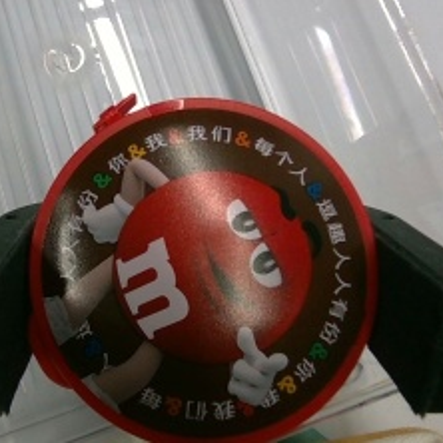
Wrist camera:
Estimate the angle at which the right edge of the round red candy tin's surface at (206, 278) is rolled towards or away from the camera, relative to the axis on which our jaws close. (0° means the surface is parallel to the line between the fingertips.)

0°

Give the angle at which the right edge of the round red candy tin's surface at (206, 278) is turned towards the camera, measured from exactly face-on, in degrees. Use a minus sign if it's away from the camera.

-7

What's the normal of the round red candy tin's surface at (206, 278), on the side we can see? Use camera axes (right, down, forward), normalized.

x=0.16, y=-0.05, z=-0.99

